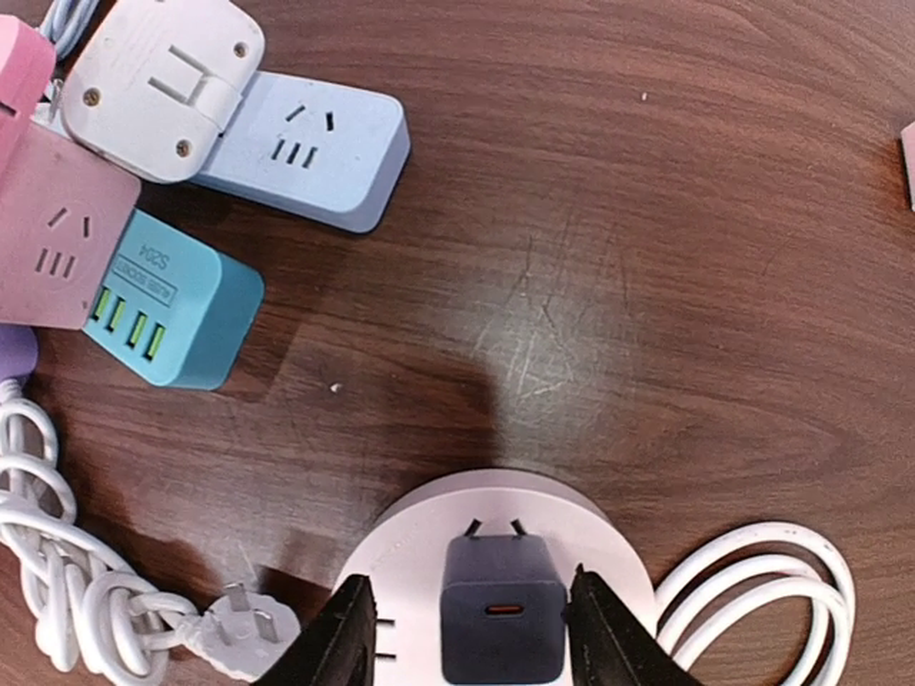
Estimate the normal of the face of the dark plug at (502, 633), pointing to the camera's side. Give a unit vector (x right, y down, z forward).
(-0.05, -0.12, -0.99)
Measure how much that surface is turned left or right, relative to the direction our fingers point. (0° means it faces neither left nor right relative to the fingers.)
Left by 1°.
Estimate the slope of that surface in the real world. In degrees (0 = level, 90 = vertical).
2°.
